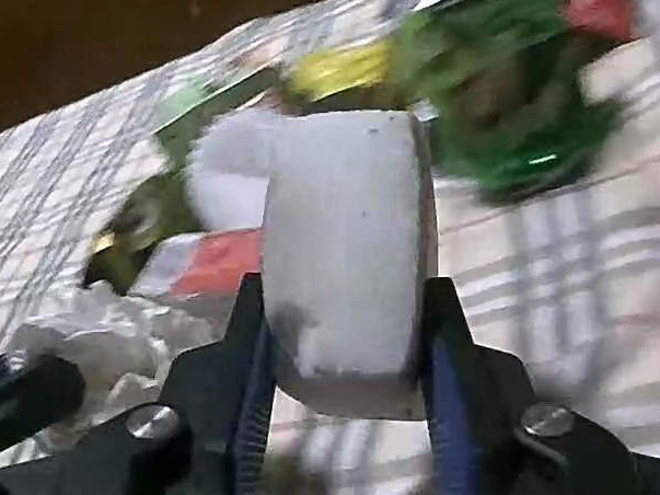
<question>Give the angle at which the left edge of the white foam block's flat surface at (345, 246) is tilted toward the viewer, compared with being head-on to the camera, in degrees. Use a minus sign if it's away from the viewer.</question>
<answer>-4</answer>
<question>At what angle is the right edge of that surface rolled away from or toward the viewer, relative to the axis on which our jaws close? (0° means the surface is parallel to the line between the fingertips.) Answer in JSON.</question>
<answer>{"direction": "toward", "degrees": 4}</answer>
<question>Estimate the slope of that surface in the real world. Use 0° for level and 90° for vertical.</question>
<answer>42°</answer>
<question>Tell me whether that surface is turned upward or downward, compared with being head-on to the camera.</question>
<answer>Up</answer>
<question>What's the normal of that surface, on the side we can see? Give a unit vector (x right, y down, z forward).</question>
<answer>x=-0.08, y=-0.22, z=-0.97</answer>
